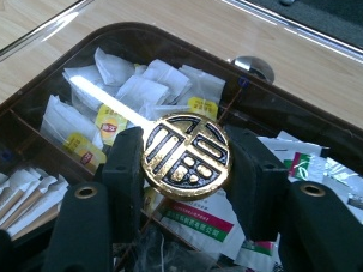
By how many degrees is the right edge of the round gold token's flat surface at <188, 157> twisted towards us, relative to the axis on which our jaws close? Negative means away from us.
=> 4
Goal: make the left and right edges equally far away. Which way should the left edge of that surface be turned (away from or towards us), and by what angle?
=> turn it 2° away from us
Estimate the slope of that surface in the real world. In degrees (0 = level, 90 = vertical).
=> 6°
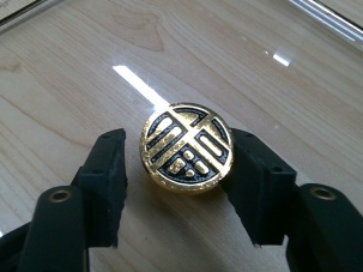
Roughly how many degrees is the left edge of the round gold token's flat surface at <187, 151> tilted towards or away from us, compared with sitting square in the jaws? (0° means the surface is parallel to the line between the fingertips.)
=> 3° away from us
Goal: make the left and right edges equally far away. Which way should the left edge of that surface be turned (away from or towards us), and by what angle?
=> turn it 5° away from us
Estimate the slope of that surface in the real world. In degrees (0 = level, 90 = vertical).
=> 8°
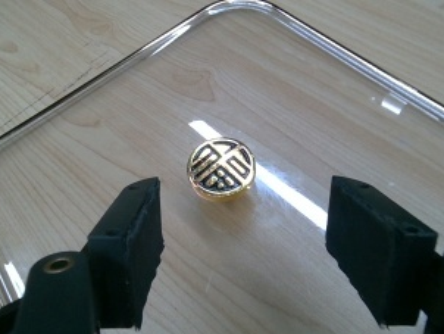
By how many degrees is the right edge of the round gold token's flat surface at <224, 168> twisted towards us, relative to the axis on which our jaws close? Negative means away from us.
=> 6
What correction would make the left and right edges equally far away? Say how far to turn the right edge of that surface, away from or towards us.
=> turn it 5° away from us
